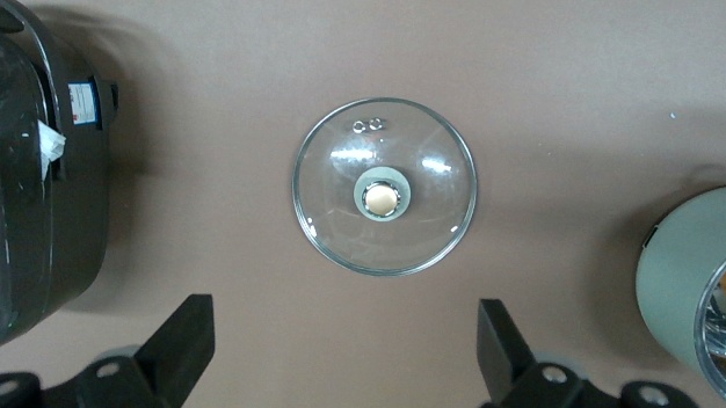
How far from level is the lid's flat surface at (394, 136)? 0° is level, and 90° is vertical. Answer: 0°
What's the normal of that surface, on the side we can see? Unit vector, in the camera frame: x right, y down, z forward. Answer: (-0.06, 0.26, -0.96)
